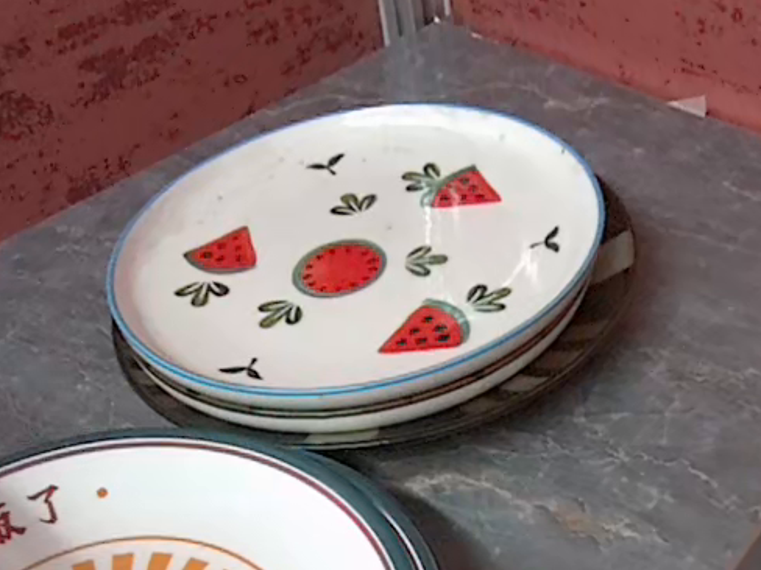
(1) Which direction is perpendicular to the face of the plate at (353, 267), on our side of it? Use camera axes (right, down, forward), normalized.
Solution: [-0.16, -0.83, -0.54]
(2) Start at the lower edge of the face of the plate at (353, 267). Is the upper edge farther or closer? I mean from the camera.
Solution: farther
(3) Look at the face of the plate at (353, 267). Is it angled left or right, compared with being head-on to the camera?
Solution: left
